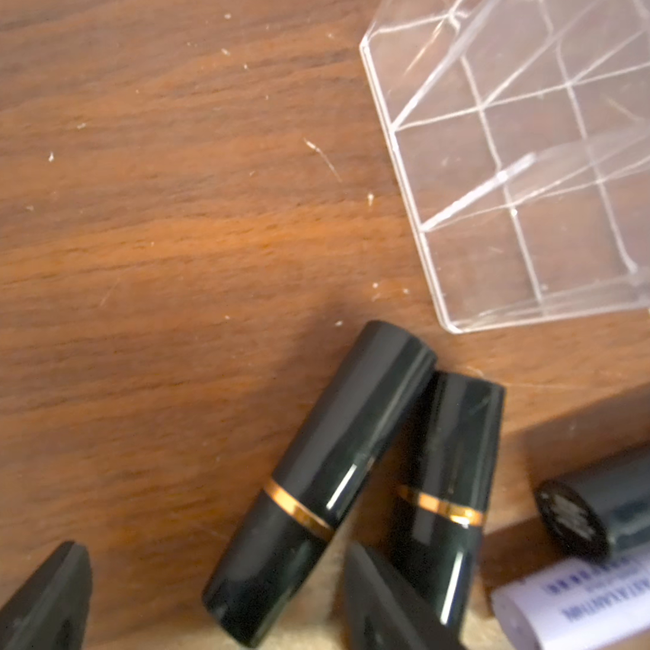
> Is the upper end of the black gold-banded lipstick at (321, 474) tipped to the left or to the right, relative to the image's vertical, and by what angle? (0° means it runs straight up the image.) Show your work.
Ends: upper (410, 333); lower (222, 627)
Result: to the right by 33°
